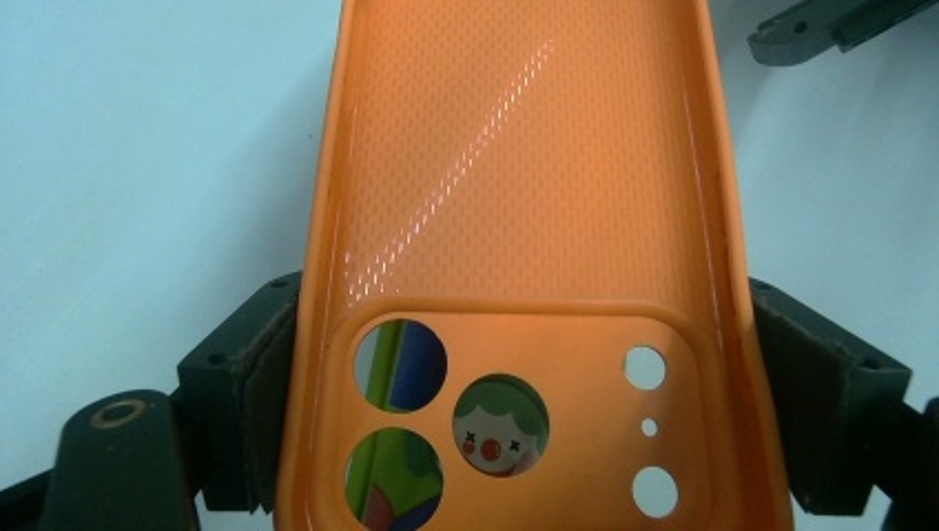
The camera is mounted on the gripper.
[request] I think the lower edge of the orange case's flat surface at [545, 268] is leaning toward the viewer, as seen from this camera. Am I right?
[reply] yes
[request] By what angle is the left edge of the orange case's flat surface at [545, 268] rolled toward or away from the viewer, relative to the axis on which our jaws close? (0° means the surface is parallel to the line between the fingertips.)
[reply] toward the viewer by 1°
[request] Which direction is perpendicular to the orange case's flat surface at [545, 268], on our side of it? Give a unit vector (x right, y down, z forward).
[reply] x=0.02, y=-0.31, z=-0.95
